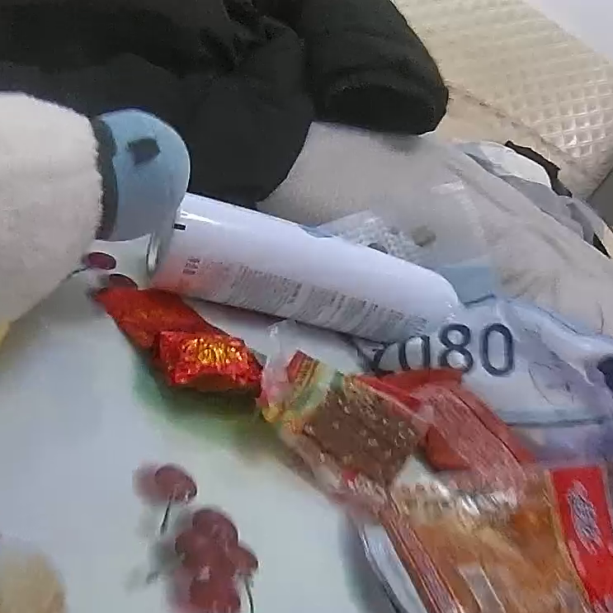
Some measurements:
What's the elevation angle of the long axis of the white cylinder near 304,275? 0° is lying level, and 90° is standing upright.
2°
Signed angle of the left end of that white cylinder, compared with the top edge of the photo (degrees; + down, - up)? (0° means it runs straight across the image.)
-16
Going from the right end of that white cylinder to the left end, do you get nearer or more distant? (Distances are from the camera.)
nearer
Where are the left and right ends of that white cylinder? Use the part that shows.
151,238 and 455,323
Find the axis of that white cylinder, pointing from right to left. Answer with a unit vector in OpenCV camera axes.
[-0.88, -0.24, -0.41]
